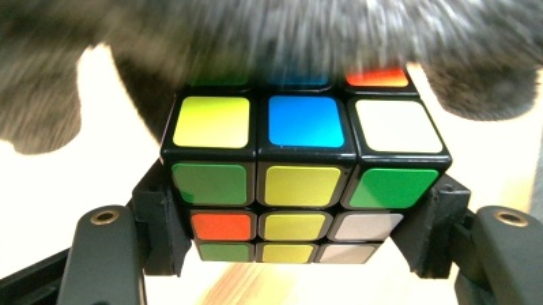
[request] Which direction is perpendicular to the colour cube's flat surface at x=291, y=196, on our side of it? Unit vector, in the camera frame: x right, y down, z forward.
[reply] x=0.02, y=0.72, z=-0.69
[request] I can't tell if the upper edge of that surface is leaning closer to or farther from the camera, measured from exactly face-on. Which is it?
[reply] closer
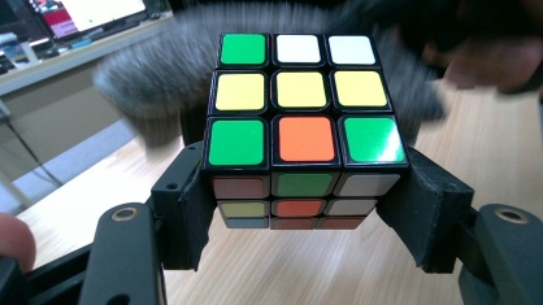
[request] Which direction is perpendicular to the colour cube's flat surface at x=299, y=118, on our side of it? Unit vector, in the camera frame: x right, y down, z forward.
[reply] x=0.00, y=-0.45, z=-0.89
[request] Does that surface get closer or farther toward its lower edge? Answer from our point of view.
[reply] closer
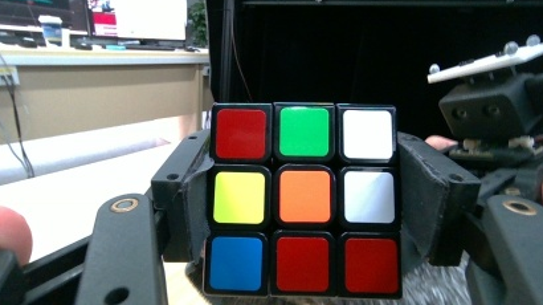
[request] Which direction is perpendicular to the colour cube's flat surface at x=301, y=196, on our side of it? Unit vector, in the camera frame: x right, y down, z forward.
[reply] x=-0.06, y=-0.07, z=-1.00
